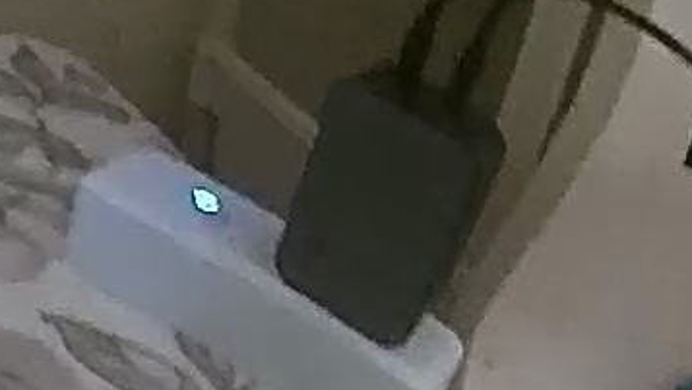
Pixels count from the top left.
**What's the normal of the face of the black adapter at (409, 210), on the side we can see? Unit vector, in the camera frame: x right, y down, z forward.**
[-0.31, 0.28, -0.91]

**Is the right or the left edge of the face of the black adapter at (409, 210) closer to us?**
right

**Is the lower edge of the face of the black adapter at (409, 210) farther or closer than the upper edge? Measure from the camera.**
farther

